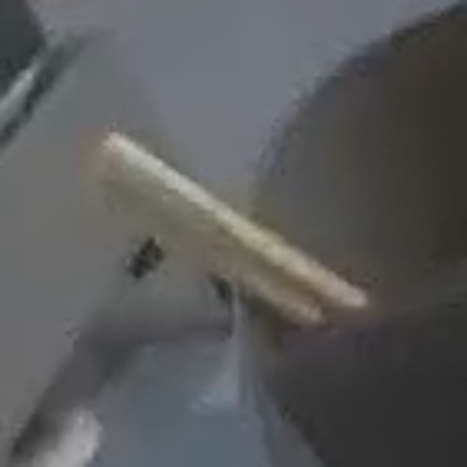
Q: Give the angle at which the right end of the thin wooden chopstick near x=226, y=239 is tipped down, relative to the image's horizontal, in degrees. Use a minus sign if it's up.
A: 33
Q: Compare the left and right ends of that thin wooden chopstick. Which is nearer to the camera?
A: the left end
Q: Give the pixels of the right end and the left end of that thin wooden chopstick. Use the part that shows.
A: x=357, y=323 and x=96, y=153
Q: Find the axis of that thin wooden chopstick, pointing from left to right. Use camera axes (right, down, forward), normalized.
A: [0.82, 0.52, 0.24]
